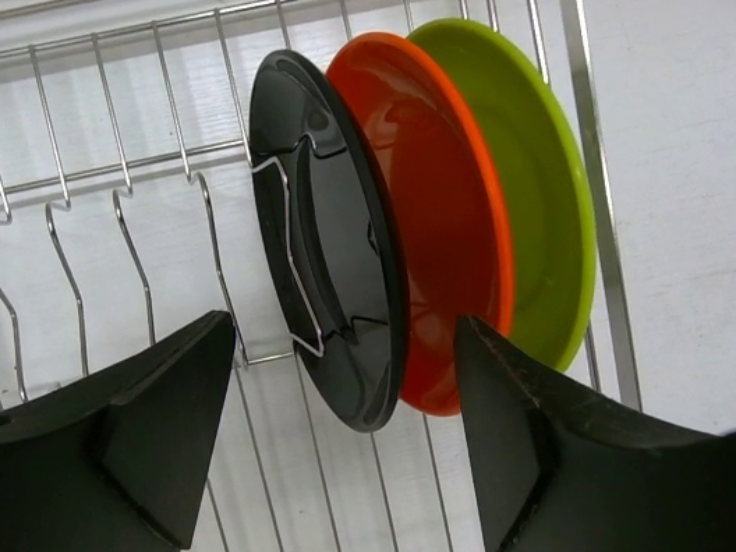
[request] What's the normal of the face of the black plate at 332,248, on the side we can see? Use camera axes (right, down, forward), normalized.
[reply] [-0.90, 0.24, -0.37]
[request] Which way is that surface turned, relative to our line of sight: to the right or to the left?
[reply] Left
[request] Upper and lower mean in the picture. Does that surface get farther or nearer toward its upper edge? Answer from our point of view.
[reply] Nearer
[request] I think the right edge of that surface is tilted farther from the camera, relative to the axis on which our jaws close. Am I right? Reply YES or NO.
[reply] NO
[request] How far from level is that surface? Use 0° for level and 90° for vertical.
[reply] 71 degrees
